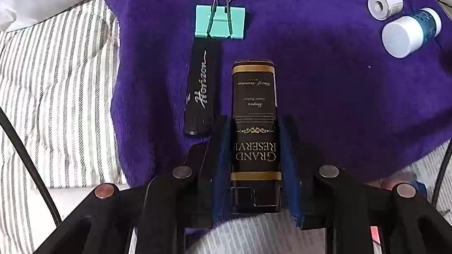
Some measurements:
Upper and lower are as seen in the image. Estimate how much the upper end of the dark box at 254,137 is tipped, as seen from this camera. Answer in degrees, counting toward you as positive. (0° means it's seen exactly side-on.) -12
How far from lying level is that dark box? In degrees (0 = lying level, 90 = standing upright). 3°
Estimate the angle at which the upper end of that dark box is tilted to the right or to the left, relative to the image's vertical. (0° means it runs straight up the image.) left by 3°
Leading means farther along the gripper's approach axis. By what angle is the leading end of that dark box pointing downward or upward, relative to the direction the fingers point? up by 45°
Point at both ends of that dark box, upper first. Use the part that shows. 251,60 and 258,213
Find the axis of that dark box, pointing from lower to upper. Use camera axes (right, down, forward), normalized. [-0.01, -0.97, 0.24]
